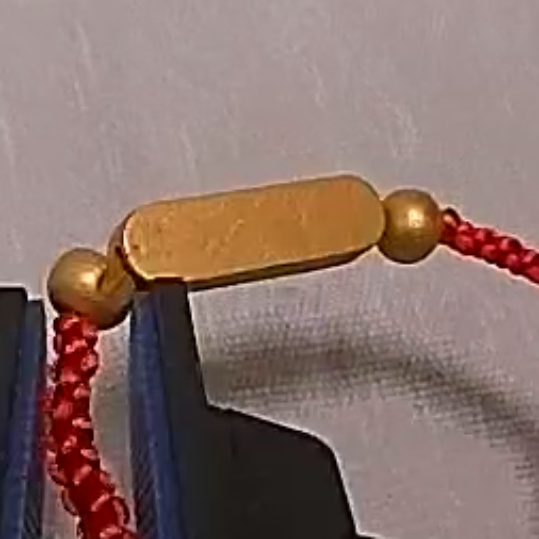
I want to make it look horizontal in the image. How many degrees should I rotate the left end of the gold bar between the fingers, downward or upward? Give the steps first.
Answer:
Ends: left column 116, row 250; right column 383, row 218
Result: Turn it upward by 7 deg
